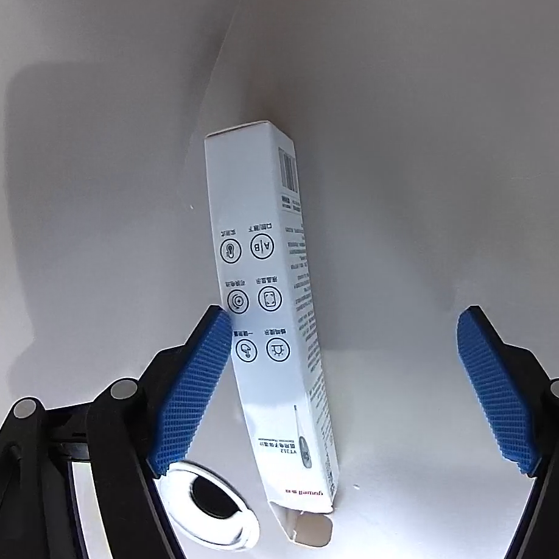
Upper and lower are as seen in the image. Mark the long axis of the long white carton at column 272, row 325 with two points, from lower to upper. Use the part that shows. column 312, row 522 and column 250, row 122
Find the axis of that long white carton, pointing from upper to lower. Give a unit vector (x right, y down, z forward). x=0.13, y=0.99, z=0.06
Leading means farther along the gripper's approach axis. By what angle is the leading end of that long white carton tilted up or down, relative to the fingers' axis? Up by 72 degrees.
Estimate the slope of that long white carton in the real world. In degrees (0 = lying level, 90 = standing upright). 0 degrees.
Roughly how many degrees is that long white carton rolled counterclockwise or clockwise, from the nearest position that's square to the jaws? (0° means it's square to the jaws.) Counterclockwise by 8 degrees.
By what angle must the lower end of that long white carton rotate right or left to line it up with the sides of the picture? Turn it left by 9 degrees.
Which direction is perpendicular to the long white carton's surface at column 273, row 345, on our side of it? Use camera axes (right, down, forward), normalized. x=-0.29, y=0.12, z=-0.95
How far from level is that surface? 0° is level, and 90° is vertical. 3 degrees.
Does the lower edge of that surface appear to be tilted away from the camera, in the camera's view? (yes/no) Yes.
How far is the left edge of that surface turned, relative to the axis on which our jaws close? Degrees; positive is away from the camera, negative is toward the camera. 8
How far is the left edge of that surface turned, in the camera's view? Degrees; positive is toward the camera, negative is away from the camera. -19
